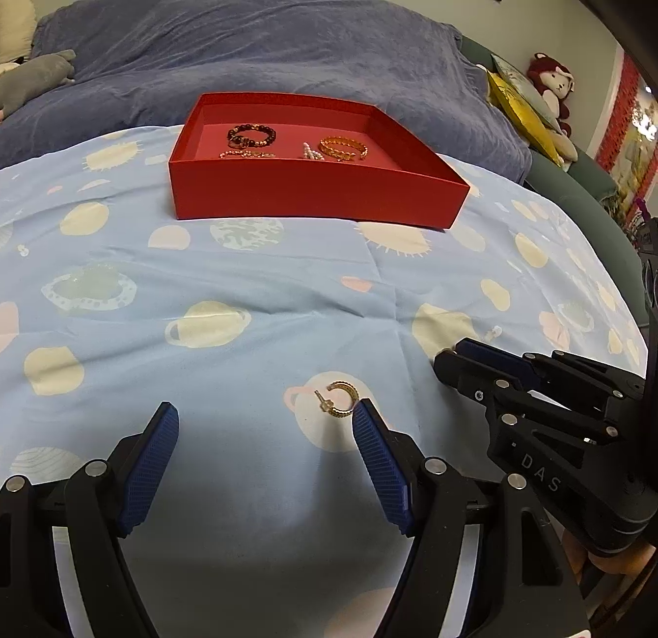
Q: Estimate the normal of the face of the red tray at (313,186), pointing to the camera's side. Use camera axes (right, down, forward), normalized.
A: [0.20, 0.82, -0.53]
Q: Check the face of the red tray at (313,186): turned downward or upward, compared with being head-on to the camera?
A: downward
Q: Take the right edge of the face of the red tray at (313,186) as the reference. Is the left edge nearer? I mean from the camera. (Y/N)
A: Y
